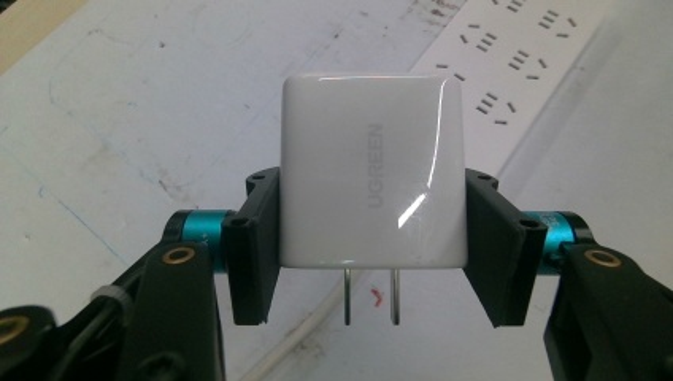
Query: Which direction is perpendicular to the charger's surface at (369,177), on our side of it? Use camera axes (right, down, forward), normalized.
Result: x=-0.02, y=-0.10, z=-0.99
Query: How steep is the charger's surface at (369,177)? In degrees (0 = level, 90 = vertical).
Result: 11 deg
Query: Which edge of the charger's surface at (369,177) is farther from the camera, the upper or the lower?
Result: Upper
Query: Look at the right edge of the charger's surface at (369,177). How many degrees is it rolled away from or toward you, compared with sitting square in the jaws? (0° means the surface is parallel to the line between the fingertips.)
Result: 1 deg toward
